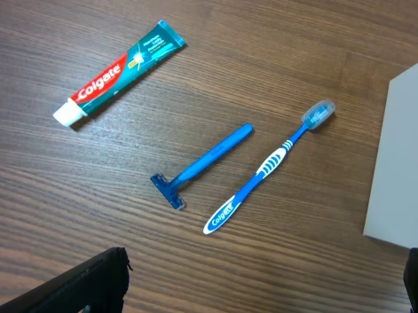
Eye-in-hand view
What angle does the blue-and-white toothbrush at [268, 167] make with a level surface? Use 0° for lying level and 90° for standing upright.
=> 0°.
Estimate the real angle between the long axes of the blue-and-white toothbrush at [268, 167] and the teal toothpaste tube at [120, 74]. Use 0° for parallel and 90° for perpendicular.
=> 5°.
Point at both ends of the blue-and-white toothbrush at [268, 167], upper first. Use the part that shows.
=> [330, 100] and [204, 234]
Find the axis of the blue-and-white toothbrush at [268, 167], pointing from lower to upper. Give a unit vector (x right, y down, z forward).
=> (0.70, -0.71, 0.06)
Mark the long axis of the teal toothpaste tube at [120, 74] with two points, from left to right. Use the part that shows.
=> [60, 122] and [175, 29]
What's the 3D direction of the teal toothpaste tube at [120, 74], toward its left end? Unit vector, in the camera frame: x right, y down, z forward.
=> (-0.69, 0.71, -0.14)
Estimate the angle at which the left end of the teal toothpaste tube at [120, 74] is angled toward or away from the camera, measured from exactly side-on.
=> 7° toward the camera.
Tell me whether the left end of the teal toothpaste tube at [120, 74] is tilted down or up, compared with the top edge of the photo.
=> Down.
